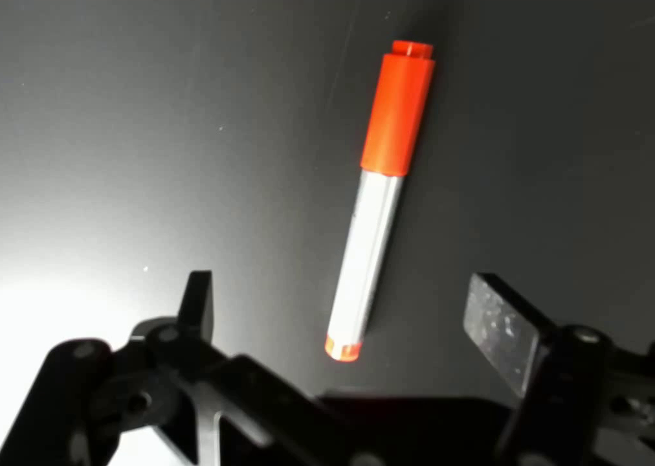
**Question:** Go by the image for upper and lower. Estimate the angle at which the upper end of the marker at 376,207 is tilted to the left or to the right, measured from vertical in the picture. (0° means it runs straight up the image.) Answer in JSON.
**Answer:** {"direction": "right", "degrees": 13}

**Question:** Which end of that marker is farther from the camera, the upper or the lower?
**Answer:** the lower end

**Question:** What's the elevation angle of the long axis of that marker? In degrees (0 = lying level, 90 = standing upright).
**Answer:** 2°

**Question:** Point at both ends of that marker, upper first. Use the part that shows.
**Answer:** 414,42 and 340,361

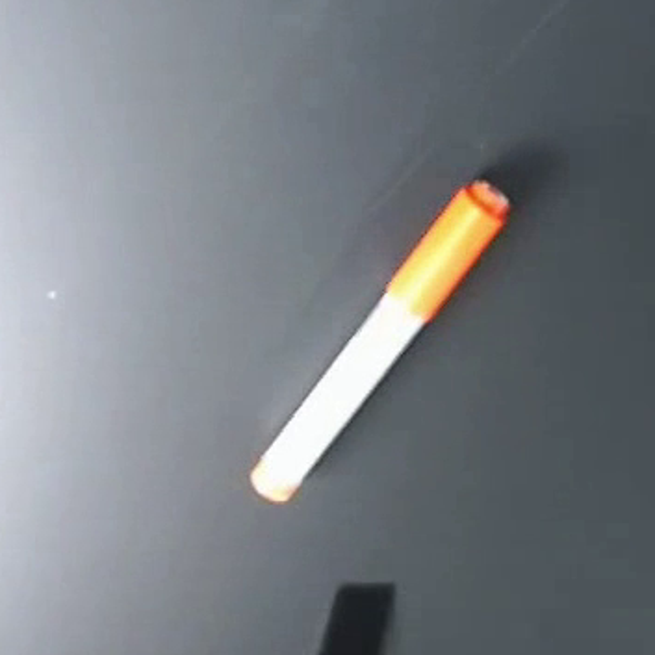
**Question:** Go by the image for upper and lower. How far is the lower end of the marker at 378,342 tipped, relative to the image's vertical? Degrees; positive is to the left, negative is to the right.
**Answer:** 38

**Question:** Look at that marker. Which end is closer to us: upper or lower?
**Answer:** the upper end

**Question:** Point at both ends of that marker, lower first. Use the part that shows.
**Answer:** 259,494 and 497,189

